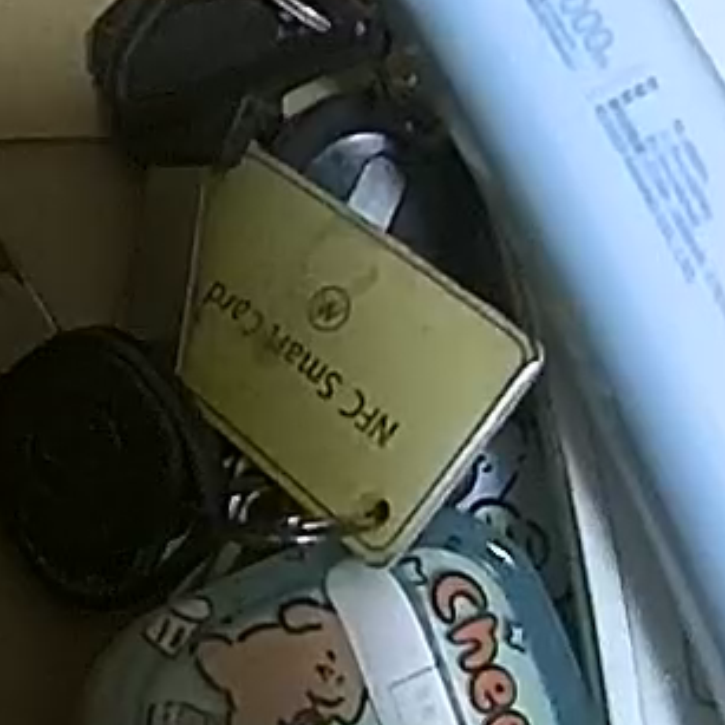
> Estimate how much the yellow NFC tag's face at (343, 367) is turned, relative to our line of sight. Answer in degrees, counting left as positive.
23
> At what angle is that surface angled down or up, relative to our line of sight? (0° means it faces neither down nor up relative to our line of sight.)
up by 2 degrees
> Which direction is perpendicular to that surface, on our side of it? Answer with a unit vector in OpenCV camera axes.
(-0.38, -0.04, -0.92)
